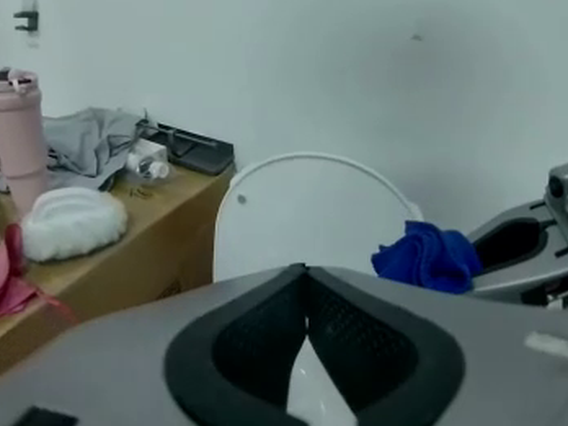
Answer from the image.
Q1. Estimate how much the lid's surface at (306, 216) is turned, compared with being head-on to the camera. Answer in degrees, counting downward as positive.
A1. 26

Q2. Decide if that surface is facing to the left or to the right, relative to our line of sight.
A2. left

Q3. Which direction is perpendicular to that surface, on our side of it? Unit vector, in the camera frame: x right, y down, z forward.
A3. [-0.32, 0.41, -0.85]

